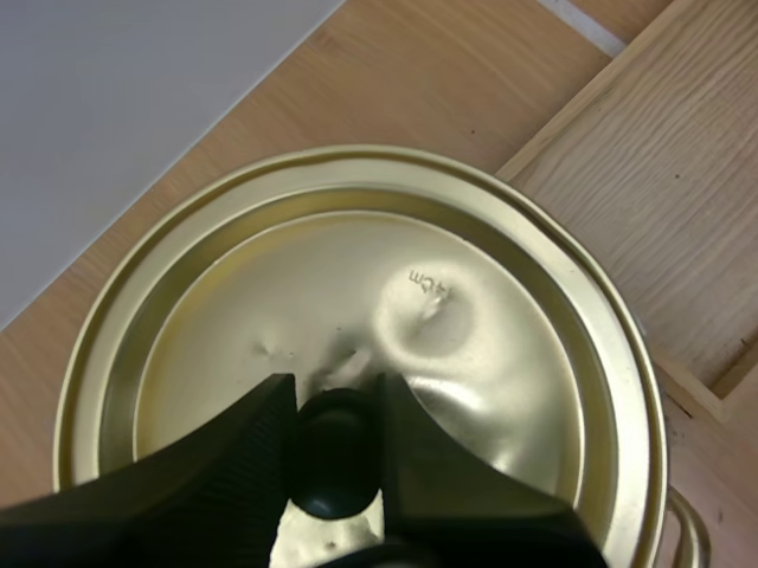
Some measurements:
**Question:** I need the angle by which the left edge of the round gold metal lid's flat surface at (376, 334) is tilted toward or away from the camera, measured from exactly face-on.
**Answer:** away by 4 deg

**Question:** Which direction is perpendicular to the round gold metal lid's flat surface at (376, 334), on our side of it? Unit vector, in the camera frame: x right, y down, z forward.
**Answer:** (-0.06, -0.02, -1.00)

